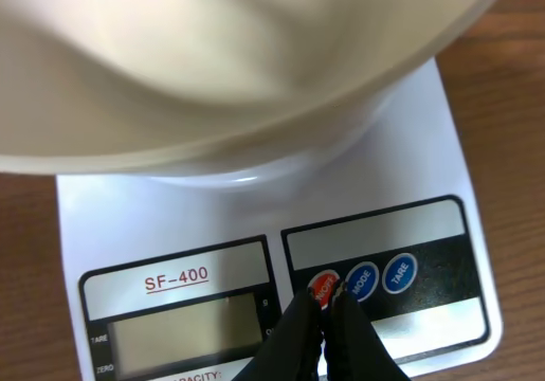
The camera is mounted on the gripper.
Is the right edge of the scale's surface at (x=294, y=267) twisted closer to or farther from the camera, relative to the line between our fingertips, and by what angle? farther by 2°
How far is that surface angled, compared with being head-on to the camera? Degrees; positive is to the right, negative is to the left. -3
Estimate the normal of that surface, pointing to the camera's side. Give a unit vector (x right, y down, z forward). x=-0.12, y=-0.08, z=-0.99
